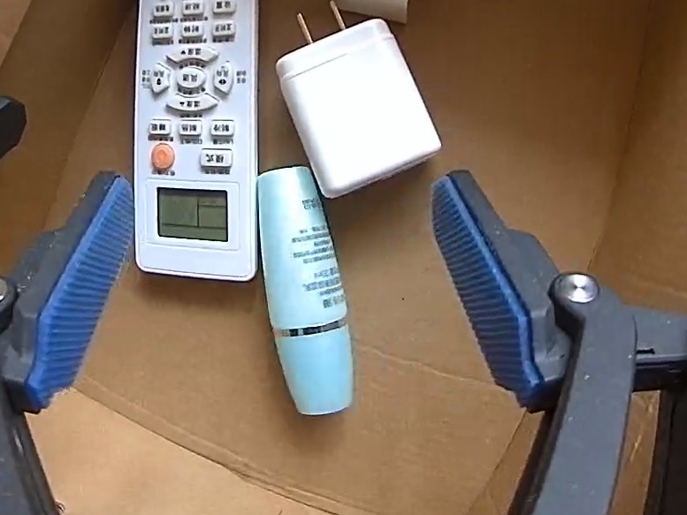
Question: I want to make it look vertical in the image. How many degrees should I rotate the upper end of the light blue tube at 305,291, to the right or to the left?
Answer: turn it right by 9 deg

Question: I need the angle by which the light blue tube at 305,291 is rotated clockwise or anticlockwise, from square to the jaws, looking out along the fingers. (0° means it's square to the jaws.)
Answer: anticlockwise by 10 deg

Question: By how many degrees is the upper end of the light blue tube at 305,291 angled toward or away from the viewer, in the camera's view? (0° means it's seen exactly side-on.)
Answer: toward by 7 deg

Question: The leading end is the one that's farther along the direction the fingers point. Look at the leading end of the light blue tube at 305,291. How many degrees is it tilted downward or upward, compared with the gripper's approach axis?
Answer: up by 55 deg

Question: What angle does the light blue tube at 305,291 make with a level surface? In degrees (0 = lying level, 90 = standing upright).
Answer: 4 deg

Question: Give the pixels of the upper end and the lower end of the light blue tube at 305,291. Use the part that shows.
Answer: 287,166 and 325,415

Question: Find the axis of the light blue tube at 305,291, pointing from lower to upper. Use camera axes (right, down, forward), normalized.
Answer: (-0.16, -0.99, -0.06)

